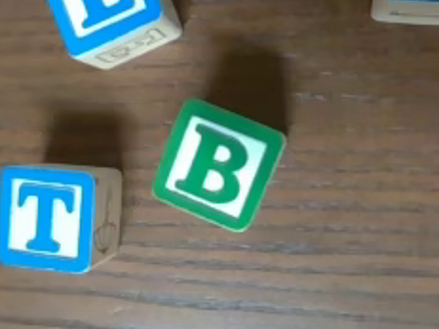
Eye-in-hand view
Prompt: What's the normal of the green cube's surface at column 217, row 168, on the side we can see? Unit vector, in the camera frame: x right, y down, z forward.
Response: x=-0.13, y=0.02, z=-0.99

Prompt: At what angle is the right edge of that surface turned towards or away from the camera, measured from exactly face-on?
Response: towards by 8°

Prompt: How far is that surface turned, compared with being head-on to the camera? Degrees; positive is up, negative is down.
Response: -2

